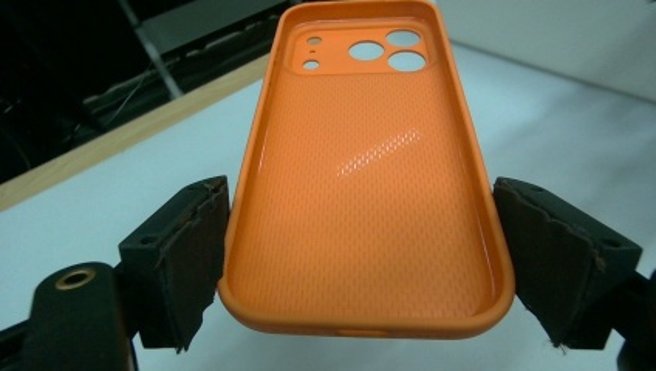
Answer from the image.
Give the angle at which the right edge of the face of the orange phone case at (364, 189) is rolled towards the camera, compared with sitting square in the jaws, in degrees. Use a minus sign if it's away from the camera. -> 6
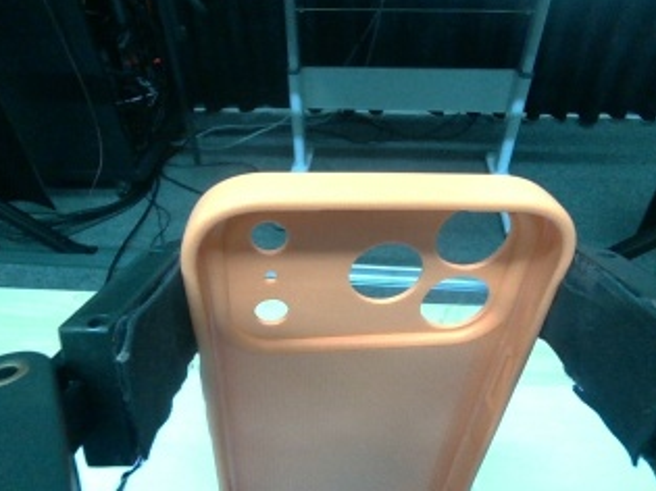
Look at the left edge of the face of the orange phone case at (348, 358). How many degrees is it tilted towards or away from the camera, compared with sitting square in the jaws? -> Towards the camera by 4 degrees
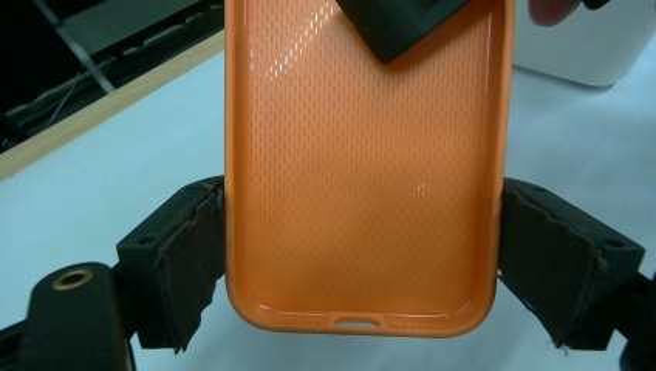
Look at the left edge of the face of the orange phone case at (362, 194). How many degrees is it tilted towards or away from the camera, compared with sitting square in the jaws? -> Away from the camera by 4 degrees
